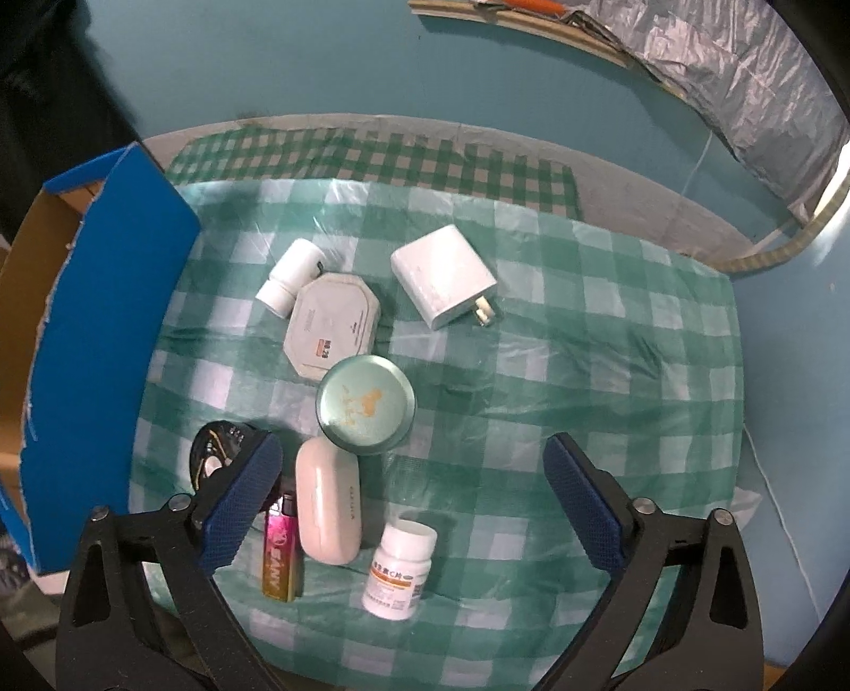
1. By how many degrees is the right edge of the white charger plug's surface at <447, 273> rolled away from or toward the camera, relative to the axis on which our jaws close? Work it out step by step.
Normal (right, down, forward): [0.03, -0.26, -0.97]
Line between the fingertips: [1.00, 0.00, 0.04]
Result: 1° toward
